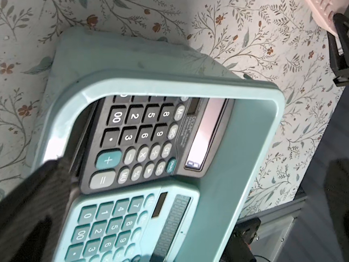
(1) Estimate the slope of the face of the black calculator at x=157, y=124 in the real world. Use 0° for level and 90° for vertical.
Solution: 1 deg.
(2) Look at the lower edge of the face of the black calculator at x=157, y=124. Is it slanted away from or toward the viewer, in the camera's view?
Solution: Away.
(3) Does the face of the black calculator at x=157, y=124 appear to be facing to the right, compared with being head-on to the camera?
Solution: Yep.
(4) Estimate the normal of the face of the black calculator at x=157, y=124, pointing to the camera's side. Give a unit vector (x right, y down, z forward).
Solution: [0.48, 0.61, -0.63]
